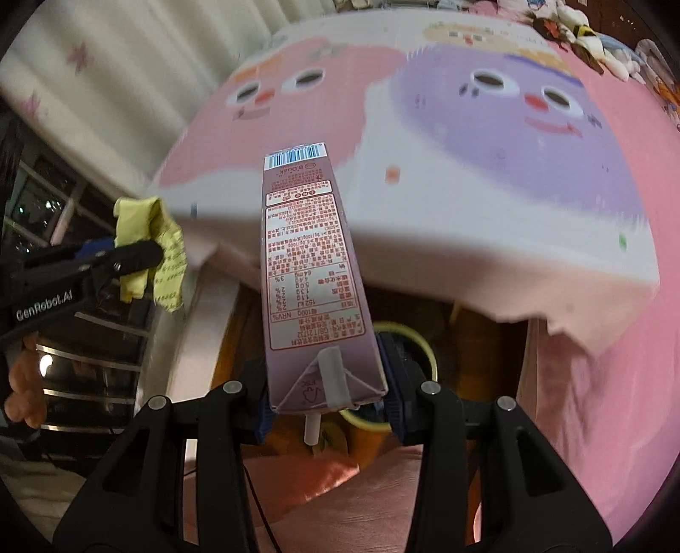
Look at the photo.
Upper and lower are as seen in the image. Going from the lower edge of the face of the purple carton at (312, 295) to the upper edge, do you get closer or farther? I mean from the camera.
farther
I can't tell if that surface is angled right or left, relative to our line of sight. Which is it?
left
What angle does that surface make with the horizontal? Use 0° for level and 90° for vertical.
11°
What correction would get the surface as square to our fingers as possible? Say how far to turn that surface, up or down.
turn it down by 43°
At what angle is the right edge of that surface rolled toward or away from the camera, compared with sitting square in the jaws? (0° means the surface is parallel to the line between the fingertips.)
toward by 6°
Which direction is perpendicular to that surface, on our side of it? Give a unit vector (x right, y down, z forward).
(-0.08, -0.43, -0.90)
